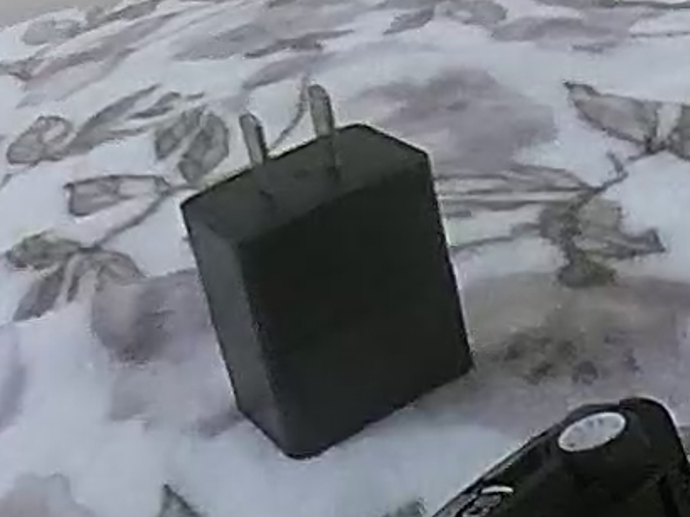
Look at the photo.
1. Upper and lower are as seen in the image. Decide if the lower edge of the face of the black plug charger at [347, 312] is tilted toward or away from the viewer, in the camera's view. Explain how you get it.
Normal (right, down, forward): [0.44, 0.27, -0.85]
Result: Away.
